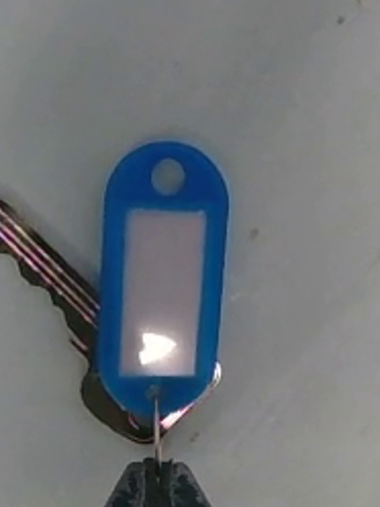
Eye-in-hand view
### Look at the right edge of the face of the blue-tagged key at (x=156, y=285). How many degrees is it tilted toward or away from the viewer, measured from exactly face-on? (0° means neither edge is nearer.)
8° away.

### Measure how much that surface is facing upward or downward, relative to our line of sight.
8° down.

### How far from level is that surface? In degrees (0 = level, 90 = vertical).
5°.

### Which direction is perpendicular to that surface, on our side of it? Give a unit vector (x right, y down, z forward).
[0.17, 0.10, -0.98]

